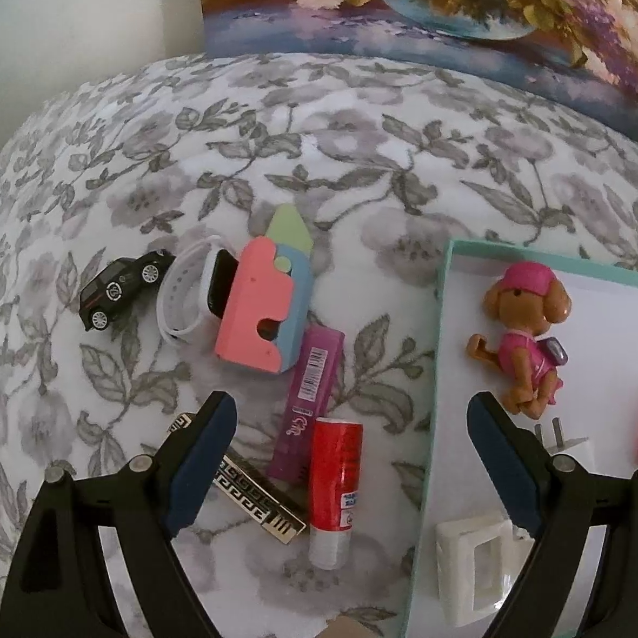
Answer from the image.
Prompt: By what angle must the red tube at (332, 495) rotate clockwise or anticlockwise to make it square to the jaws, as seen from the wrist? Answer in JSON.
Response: {"turn": "anticlockwise", "degrees": 5}

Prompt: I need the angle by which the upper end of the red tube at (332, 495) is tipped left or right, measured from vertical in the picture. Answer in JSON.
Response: {"direction": "right", "degrees": 5}

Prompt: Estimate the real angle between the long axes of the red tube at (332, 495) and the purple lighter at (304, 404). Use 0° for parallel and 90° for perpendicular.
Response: 13 degrees

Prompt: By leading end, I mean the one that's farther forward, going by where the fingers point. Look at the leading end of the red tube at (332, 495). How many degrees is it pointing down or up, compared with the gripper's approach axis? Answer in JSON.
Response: {"direction": "up", "degrees": 59}

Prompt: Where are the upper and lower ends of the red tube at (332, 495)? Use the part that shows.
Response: (338, 419) and (326, 569)

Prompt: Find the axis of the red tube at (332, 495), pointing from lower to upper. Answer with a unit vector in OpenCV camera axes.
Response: (0.10, -0.97, 0.23)

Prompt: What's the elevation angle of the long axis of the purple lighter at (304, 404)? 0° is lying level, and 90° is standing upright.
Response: 0 degrees

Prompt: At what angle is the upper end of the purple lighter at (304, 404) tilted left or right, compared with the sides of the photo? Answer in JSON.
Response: {"direction": "right", "degrees": 17}

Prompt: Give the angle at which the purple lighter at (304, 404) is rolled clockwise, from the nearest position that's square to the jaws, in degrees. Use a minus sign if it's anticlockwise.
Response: 19

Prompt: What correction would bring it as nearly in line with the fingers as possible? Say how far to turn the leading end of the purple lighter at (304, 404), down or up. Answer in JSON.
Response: {"turn": "down", "degrees": 52}

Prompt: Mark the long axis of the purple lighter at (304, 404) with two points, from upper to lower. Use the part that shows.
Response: (328, 327) and (281, 480)

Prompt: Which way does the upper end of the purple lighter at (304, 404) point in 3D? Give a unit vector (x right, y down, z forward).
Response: (0.30, -0.90, 0.32)

